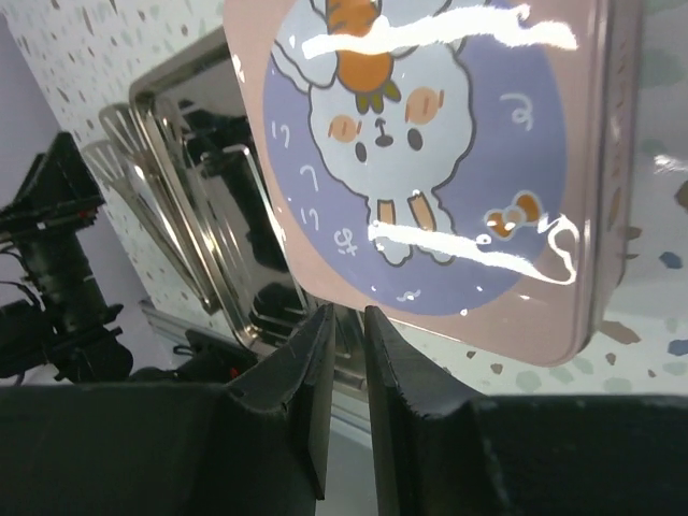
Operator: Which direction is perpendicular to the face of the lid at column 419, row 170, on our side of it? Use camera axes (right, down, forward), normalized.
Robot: (-0.64, 0.41, -0.65)
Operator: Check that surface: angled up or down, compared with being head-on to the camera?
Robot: down
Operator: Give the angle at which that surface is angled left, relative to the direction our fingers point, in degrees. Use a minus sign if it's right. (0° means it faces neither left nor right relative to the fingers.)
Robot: 40
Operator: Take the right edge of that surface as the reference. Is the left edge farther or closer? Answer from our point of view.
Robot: farther
